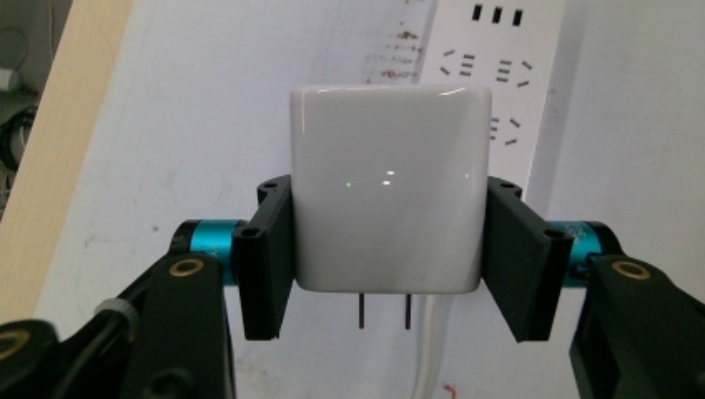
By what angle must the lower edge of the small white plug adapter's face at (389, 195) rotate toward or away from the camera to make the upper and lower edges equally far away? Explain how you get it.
Normal (right, down, forward): (-0.03, 0.17, -0.99)
Result: turn it toward the camera by 9°
